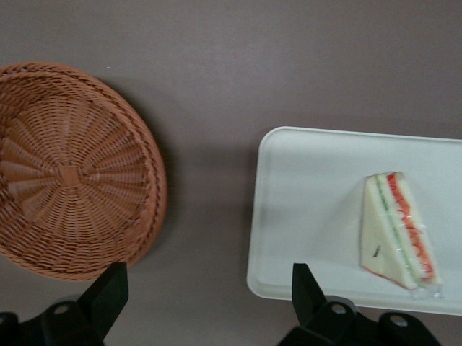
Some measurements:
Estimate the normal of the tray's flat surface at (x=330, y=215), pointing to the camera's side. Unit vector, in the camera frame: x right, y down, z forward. (-0.05, 0.24, -0.97)
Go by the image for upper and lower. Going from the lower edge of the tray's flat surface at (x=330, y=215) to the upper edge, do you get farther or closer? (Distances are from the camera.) Closer.
